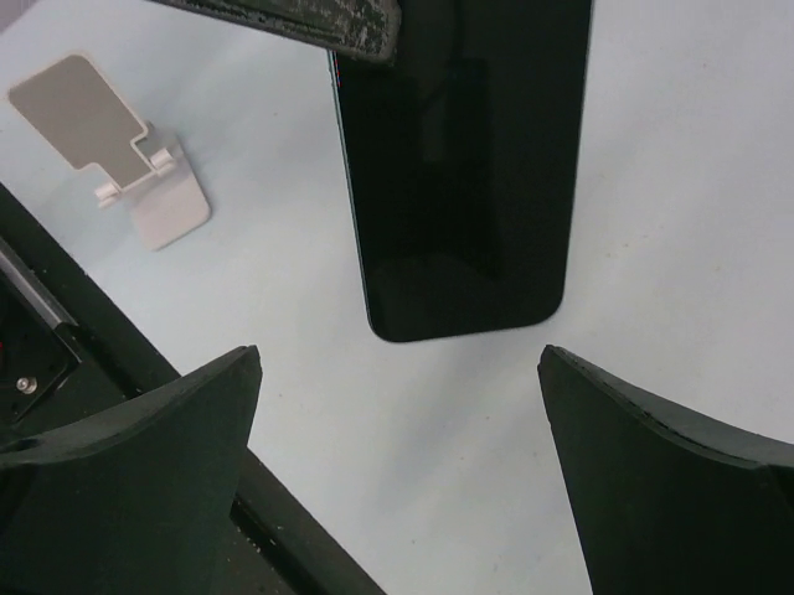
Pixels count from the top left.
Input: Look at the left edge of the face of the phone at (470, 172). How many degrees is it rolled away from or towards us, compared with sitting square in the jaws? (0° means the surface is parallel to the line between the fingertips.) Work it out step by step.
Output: Normal (right, down, forward): [0.05, 0.47, -0.88]
Line between the fingertips: [1.00, -0.01, -0.02]
Result: 4 degrees towards us
